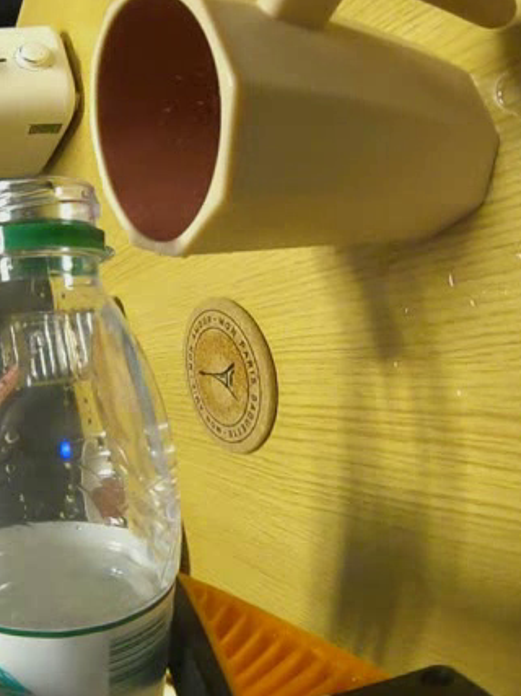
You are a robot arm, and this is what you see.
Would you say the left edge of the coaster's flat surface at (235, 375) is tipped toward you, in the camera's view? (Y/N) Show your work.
Normal (right, down, forward): x=-0.82, y=0.06, z=-0.57
Result: N
